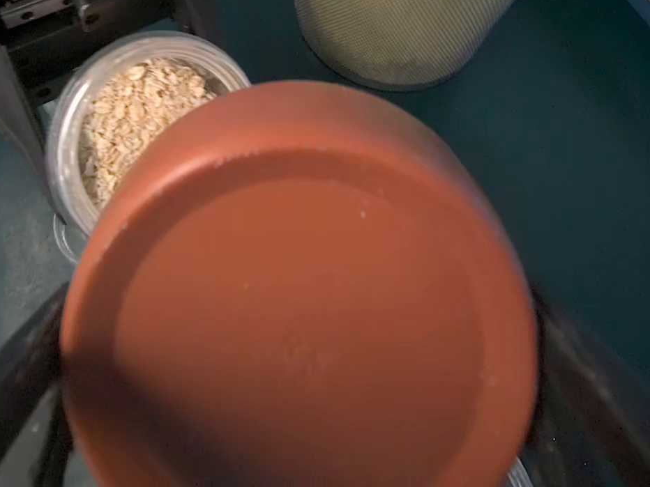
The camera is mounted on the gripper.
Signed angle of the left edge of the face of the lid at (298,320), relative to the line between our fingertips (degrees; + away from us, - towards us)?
0
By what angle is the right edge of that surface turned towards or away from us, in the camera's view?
Away by 2°.
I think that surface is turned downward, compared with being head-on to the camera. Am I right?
Yes.
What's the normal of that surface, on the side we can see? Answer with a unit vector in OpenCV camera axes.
x=0.08, y=0.51, z=-0.85
